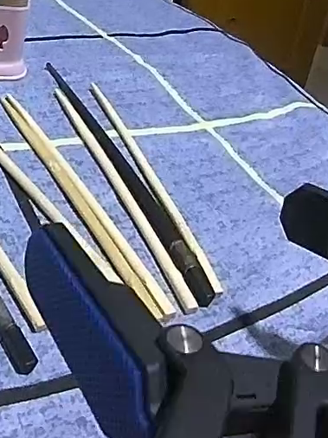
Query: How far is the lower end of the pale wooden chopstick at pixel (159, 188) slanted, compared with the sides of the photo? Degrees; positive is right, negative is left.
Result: 32
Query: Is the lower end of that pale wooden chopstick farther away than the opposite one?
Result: no
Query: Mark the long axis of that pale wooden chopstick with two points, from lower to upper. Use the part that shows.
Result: (220, 293) and (90, 86)
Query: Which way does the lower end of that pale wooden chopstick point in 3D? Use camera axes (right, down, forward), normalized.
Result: x=0.43, y=0.67, z=-0.60
